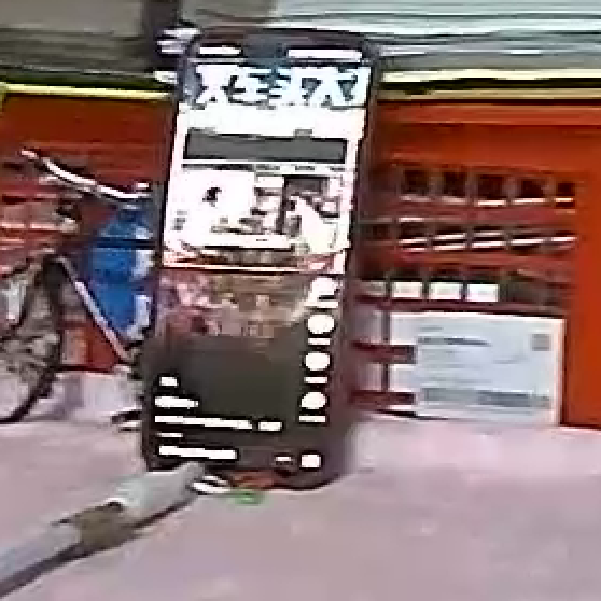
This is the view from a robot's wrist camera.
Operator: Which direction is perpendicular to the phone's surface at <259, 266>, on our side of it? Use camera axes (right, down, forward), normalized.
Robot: (-0.26, -0.05, -0.96)
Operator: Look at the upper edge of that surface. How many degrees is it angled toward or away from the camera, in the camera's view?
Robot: 5 degrees away
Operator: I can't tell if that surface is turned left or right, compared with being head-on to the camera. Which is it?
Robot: left
